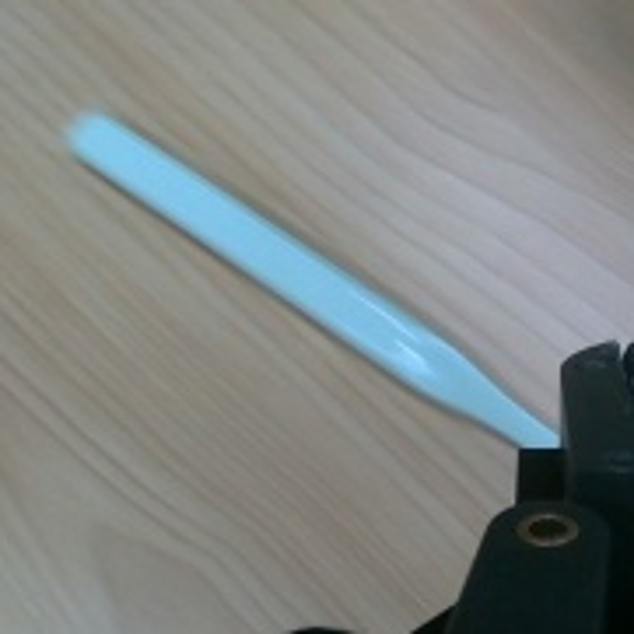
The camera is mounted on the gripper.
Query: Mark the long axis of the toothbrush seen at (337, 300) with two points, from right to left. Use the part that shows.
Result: (554, 449) and (75, 120)
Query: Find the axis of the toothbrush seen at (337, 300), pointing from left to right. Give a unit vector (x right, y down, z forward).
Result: (0.72, 0.52, -0.45)
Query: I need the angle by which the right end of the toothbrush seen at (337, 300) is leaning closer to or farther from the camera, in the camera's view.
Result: Closer to the camera by 29°.
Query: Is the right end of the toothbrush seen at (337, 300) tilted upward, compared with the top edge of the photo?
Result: No.
